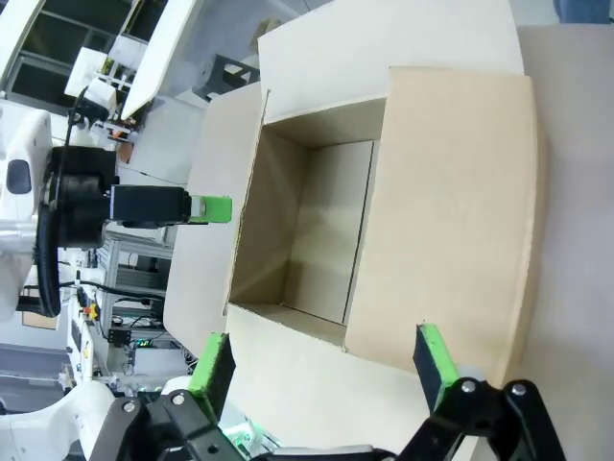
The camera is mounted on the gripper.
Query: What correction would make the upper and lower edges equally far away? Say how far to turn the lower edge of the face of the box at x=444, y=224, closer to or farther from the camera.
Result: Turn it 8° farther from the camera
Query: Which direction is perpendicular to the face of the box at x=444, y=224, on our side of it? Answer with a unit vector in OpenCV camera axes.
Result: (-0.45, -0.11, -0.89)
